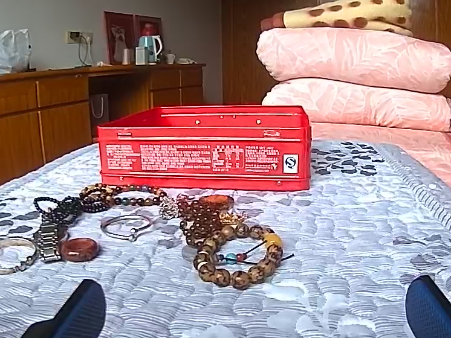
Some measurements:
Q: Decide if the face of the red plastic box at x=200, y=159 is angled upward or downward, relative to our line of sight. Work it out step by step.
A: Normal (right, down, forward): (-0.16, 0.25, -0.95)
Result: down
